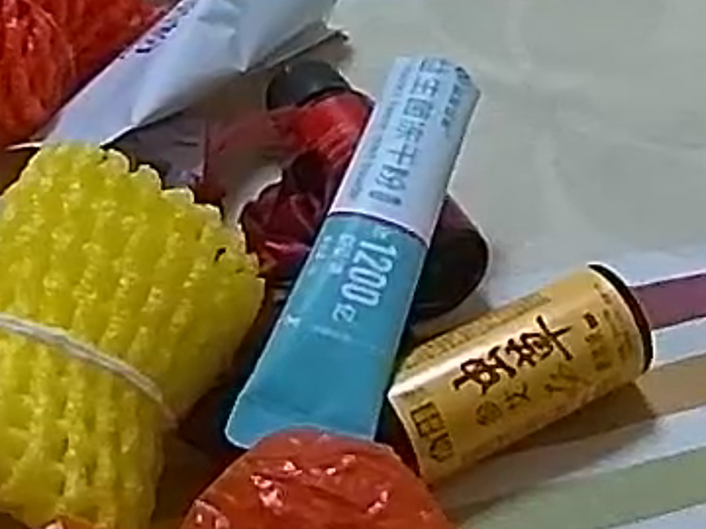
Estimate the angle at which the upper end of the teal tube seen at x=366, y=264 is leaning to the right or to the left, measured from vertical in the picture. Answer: right by 22°
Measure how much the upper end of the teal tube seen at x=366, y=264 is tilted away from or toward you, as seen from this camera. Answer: away by 33°
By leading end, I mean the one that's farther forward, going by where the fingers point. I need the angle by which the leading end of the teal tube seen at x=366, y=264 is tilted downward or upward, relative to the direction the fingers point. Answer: up by 30°
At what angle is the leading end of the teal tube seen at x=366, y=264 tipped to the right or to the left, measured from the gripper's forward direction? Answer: right by 21°
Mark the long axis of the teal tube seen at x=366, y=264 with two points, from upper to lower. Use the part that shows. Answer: x=448, y=60 and x=283, y=467
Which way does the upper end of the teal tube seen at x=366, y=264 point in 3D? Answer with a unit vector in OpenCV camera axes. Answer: x=0.32, y=-0.78, z=0.53
